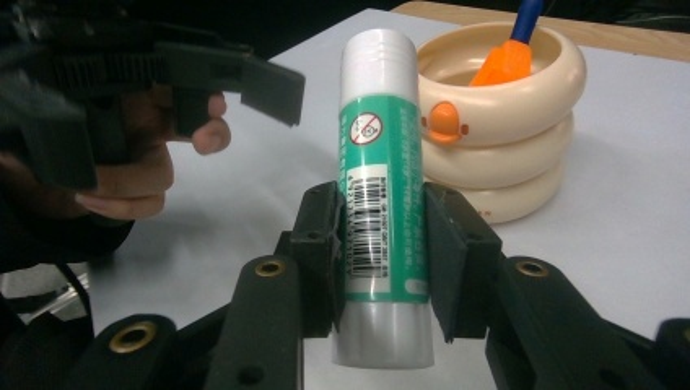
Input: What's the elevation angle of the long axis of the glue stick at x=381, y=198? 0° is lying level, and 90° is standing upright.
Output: 26°
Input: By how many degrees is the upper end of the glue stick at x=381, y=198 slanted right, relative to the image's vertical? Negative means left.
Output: -3
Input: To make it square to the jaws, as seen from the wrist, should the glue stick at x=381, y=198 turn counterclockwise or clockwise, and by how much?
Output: turn it clockwise by 1°
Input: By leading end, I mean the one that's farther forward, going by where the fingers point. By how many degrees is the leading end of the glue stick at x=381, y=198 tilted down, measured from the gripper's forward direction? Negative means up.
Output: -52
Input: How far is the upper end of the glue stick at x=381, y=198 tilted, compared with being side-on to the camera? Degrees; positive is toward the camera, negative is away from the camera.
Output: -23
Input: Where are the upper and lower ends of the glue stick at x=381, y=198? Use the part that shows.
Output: x=372, y=30 and x=389, y=368
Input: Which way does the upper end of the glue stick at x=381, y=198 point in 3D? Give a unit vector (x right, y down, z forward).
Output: (-0.01, -0.94, 0.34)
